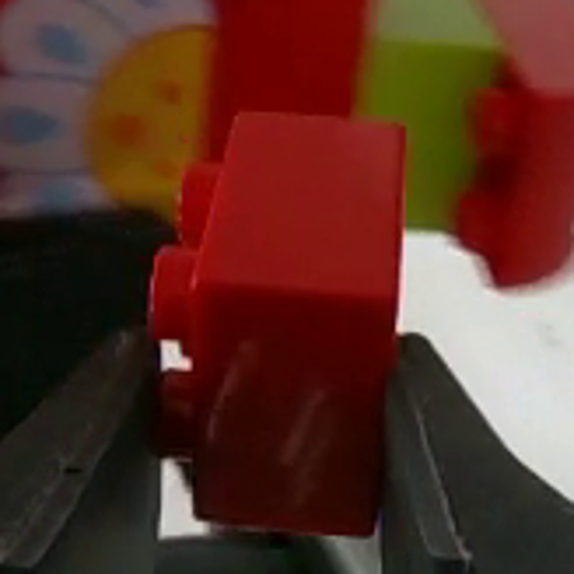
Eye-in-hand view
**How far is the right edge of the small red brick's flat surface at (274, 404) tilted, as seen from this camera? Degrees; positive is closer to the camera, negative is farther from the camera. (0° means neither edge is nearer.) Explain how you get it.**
Normal (right, down, forward): (-0.11, 0.54, -0.83)
Result: 8

